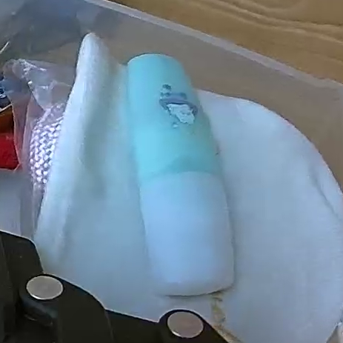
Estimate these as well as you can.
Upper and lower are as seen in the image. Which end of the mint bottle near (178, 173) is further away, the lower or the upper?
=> The upper end.
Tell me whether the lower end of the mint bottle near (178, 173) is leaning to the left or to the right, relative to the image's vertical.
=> To the right.
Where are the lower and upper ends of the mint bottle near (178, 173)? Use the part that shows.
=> (192, 297) and (153, 51)
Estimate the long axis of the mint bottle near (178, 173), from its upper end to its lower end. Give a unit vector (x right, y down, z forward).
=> [0.16, 0.88, -0.45]
